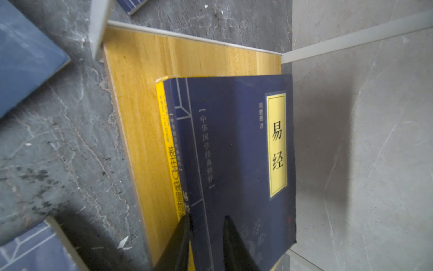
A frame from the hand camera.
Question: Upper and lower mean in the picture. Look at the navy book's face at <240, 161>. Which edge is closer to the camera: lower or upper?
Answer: Upper.

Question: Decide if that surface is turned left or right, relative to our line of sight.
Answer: Right.

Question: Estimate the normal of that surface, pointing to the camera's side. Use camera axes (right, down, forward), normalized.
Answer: (0.65, 0.08, -0.75)

